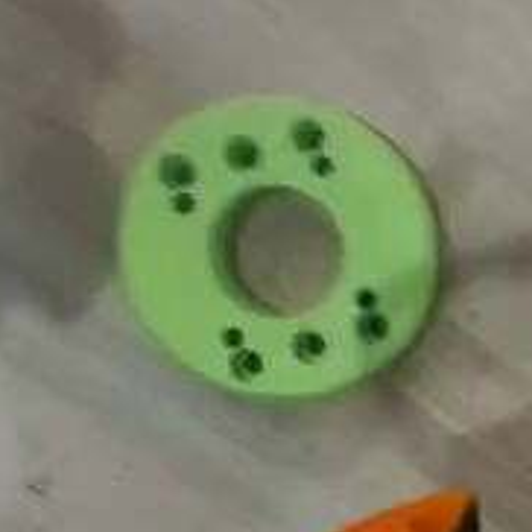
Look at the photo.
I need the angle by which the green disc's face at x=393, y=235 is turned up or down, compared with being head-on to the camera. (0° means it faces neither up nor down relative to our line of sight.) up by 1 degree
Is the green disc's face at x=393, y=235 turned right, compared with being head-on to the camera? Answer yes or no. no
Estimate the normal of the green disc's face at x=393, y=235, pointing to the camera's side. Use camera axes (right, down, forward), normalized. (-0.25, 0.01, -0.97)
